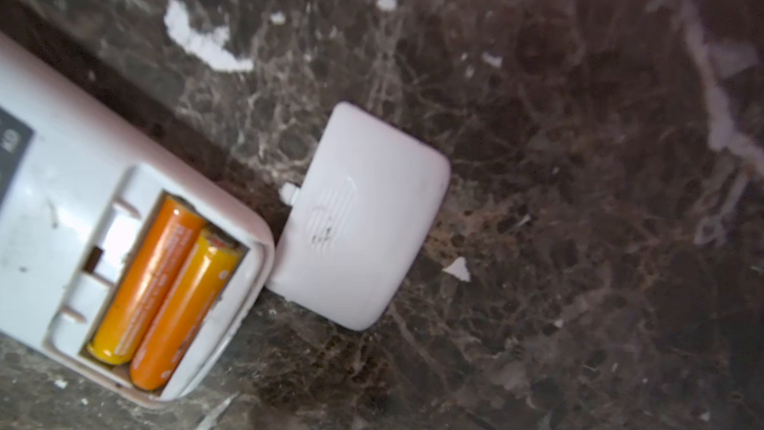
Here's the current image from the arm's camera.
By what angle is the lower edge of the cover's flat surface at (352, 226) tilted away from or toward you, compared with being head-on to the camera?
7 degrees away from me

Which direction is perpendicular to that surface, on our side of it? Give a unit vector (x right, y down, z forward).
x=0.19, y=0.08, z=-0.98

